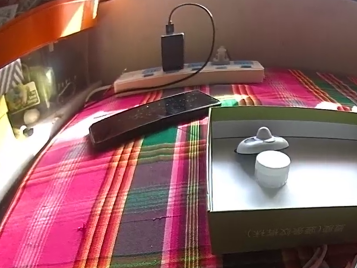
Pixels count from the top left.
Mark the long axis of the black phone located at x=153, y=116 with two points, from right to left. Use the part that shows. x=220, y=99 and x=89, y=141
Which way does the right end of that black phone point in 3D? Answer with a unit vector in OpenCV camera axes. (0.91, -0.27, 0.31)
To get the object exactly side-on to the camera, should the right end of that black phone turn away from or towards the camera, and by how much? turn it towards the camera by 15°
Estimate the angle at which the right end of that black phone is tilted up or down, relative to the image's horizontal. up by 18°
